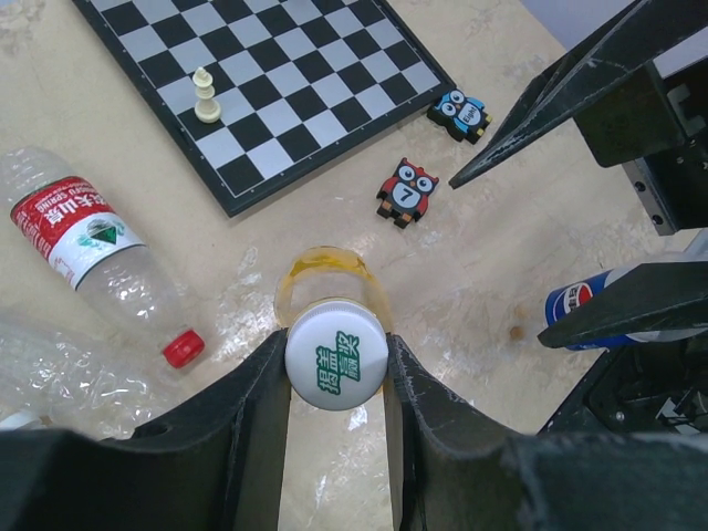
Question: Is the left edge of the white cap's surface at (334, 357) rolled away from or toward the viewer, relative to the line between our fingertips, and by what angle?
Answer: 2° toward the viewer

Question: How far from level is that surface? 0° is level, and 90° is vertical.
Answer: 21°

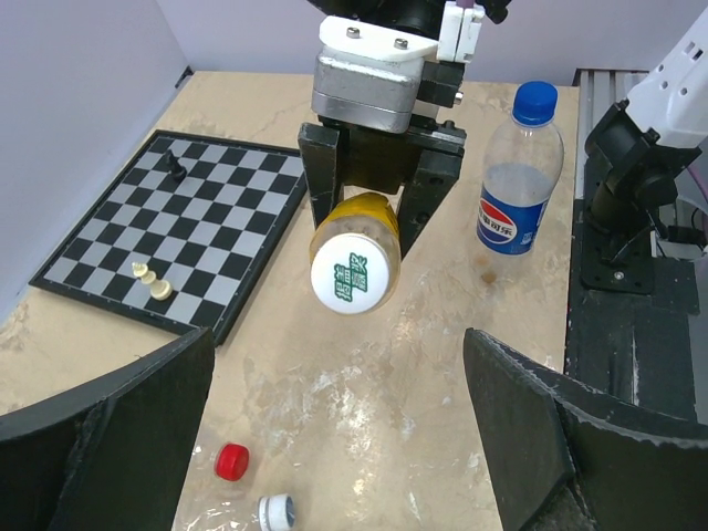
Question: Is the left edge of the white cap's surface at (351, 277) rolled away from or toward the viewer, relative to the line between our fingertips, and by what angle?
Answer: 8° away from the viewer

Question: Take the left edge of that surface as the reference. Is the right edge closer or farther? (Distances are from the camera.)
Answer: closer

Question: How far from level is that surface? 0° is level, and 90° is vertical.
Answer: 36°

